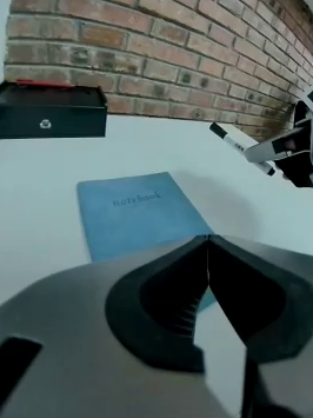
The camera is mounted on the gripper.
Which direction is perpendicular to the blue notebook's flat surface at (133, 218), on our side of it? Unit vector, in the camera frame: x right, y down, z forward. [0.15, -0.64, -0.75]
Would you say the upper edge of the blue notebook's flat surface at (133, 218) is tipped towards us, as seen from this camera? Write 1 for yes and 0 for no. 0
